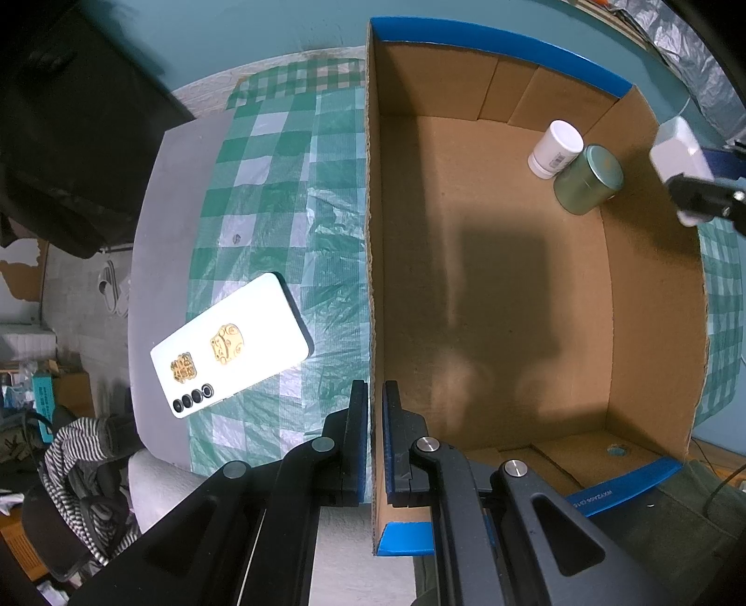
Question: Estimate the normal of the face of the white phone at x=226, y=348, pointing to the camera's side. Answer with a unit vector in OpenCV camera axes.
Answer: [-0.04, -0.09, -1.00]

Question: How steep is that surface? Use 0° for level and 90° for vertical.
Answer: 1°

